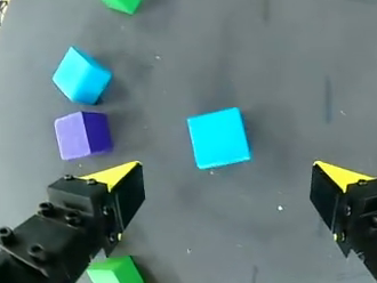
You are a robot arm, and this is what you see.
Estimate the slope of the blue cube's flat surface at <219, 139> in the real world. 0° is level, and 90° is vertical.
1°

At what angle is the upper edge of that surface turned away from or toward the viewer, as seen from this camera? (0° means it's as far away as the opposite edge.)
2° toward

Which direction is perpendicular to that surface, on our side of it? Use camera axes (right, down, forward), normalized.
x=-0.23, y=0.04, z=-0.97

